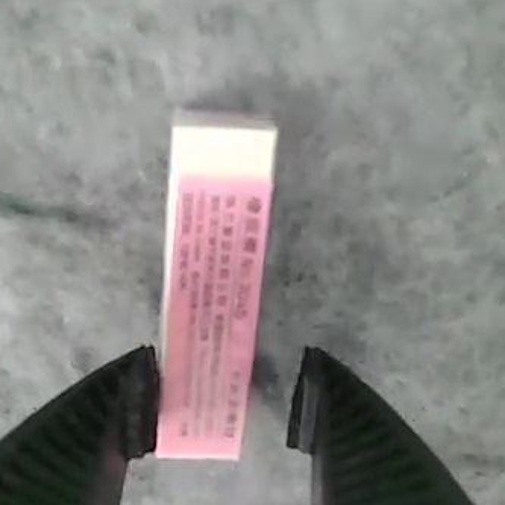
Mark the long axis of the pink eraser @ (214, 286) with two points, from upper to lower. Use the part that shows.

(231, 114) and (196, 461)

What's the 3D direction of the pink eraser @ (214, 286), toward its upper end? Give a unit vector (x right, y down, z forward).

x=0.11, y=-0.94, z=-0.32

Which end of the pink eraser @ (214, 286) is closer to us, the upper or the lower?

The upper end.

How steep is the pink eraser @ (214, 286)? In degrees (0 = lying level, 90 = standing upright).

4°.

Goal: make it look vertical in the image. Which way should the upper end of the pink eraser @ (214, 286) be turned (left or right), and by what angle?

Turn it 6° left.

